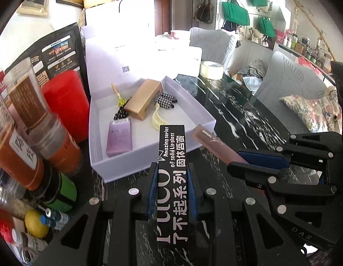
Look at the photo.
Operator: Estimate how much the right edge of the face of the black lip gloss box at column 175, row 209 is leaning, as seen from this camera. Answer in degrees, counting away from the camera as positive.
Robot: 0
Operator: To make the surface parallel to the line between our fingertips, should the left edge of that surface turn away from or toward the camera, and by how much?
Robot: turn it 2 degrees toward the camera
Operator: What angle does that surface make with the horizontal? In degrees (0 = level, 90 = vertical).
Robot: 7 degrees
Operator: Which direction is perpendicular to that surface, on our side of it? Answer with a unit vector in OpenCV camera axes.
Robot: (-0.02, -0.58, -0.82)
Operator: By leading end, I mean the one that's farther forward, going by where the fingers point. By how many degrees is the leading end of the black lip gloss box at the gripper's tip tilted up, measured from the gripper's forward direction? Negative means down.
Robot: 40
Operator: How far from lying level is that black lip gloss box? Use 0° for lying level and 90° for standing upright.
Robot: 8 degrees
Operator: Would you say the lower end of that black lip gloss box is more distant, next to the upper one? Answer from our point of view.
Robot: no
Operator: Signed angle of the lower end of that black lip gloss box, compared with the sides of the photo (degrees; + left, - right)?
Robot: -1
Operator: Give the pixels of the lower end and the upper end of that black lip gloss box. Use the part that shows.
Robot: column 173, row 249 and column 172, row 124
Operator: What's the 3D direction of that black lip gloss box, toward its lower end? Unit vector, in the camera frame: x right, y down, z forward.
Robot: (0.01, 0.83, -0.56)
